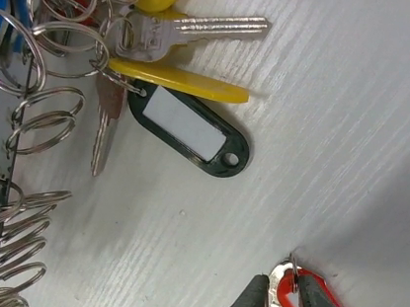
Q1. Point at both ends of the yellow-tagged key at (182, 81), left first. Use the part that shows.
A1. (109, 61) and (248, 98)

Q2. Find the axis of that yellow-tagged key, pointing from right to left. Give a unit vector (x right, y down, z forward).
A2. [-0.97, -0.22, 0.09]

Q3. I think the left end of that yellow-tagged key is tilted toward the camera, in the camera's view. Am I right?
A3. no

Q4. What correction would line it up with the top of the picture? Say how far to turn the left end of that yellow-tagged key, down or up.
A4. turn it 15° down

